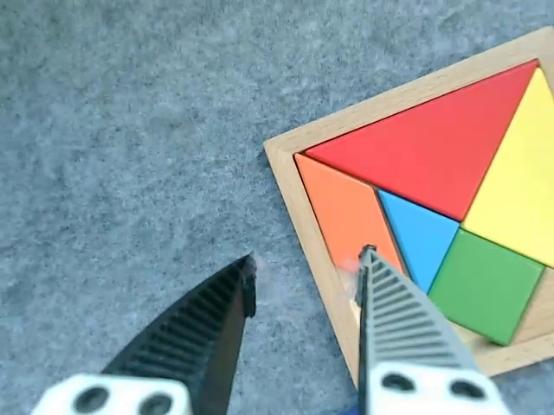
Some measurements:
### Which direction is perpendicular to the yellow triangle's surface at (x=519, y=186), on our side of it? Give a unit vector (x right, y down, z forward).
x=-0.14, y=0.02, z=-0.99

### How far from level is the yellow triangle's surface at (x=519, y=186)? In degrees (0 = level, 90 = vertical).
2 deg

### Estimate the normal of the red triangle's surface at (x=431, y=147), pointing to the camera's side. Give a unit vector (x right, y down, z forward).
x=-0.14, y=0.02, z=-0.99

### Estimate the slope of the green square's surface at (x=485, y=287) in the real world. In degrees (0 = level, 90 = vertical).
1 deg

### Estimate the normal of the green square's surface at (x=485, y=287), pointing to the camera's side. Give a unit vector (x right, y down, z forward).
x=-0.11, y=0.01, z=-0.99

